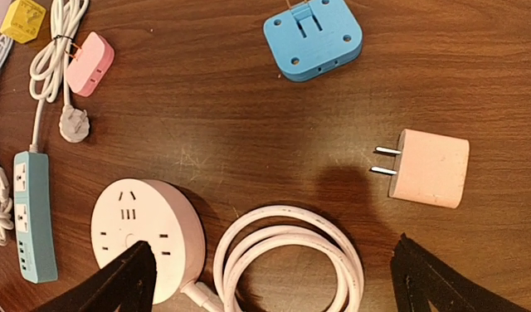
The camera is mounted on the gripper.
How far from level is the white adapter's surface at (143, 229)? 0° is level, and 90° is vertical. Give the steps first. Normal (right, down, forward): [-0.29, -0.10, -0.95]
Up: [-0.29, -0.10, -0.95]
Result: 0 degrees
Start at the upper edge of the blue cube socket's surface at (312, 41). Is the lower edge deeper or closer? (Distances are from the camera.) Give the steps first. Normal (right, down, forward): [-0.29, -0.09, -0.95]
Result: closer
